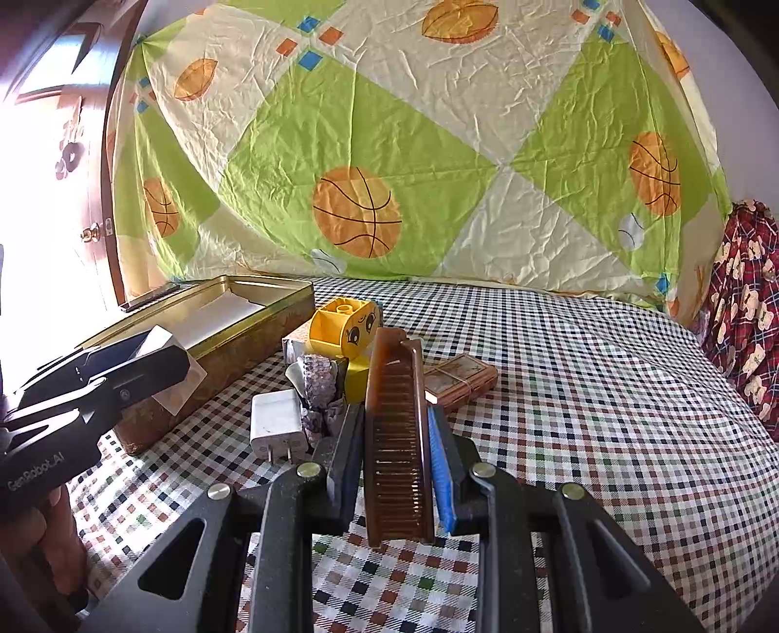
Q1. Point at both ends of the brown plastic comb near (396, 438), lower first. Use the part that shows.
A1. (399, 547) and (394, 327)

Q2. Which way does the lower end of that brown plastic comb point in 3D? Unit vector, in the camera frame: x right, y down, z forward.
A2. [0.01, 0.72, -0.69]

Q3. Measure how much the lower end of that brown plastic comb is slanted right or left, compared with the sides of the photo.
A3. 1 degree right

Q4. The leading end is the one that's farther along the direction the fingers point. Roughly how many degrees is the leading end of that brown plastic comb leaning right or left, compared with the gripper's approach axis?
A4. 1 degree left

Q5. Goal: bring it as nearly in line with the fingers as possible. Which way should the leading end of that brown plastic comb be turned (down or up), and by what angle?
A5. Turn it 35 degrees down

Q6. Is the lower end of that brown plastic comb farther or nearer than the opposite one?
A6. Nearer

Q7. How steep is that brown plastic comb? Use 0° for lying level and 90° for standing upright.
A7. 23 degrees

